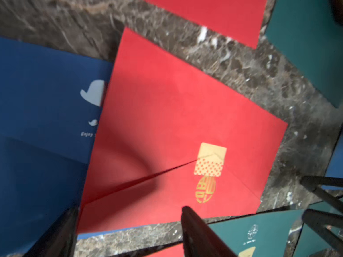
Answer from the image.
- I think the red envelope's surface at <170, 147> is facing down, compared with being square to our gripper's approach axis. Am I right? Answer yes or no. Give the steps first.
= Normal (right, down, forward): (0.63, 0.19, -0.76)
Fingers: (-0.26, -0.45, 0.85)
Result: no
